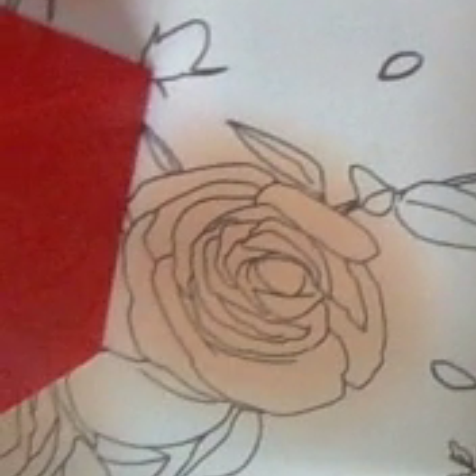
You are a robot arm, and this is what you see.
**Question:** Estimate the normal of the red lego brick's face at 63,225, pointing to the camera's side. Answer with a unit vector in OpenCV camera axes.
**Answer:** (0.82, 0.40, -0.41)

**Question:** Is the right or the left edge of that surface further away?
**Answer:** Right.

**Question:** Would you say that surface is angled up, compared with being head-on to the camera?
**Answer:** No.

